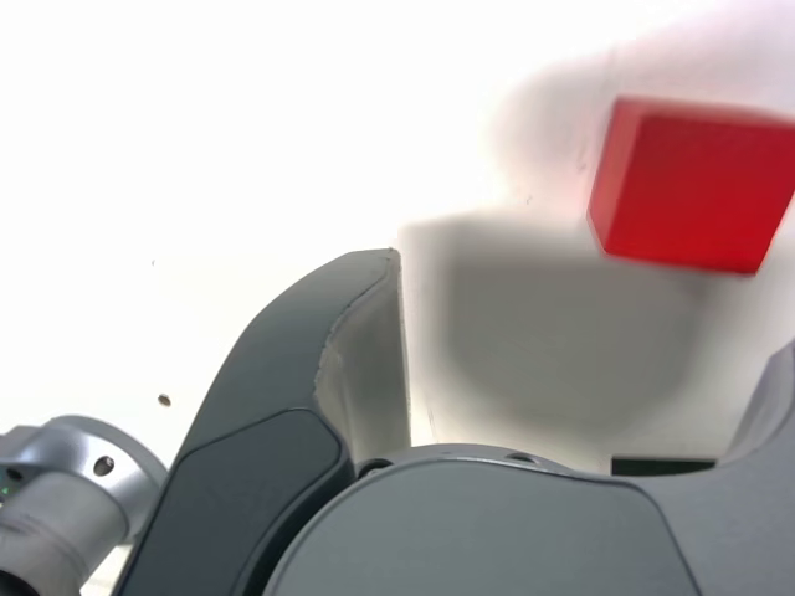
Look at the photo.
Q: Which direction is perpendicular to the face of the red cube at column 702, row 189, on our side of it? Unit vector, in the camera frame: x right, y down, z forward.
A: [-0.27, 0.46, -0.85]
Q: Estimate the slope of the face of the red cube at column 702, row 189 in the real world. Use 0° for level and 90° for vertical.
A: 3 deg.
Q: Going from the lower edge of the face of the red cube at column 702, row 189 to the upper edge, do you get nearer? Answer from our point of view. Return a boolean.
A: True
